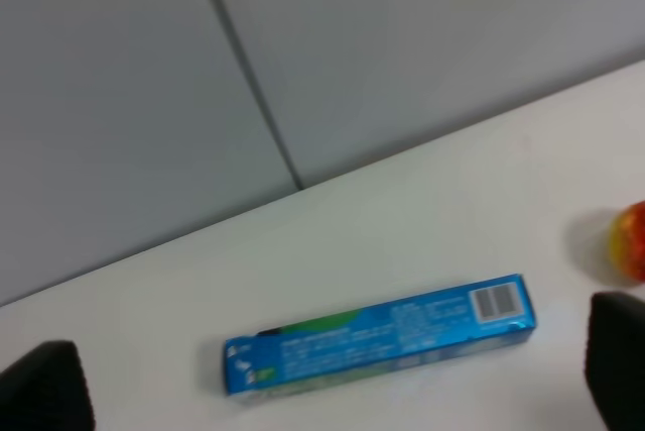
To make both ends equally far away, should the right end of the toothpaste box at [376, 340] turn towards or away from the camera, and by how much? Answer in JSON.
{"turn": "away", "degrees": 1}
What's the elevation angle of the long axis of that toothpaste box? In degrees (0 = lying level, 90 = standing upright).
0 deg
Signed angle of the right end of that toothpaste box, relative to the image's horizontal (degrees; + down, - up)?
-14
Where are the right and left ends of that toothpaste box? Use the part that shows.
[531, 303] and [223, 379]
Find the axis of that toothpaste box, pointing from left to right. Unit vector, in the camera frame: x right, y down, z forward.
x=0.97, y=-0.25, z=-0.05
